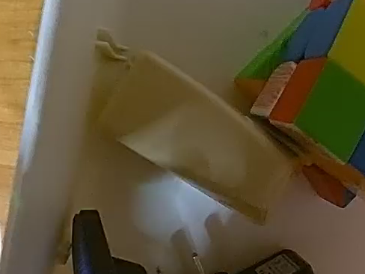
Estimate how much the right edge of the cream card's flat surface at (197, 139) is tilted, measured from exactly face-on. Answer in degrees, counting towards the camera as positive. -2
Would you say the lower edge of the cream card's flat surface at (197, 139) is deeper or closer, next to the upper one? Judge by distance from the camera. Deeper.
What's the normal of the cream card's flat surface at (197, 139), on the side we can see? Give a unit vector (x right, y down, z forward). [0.00, 0.15, -0.99]
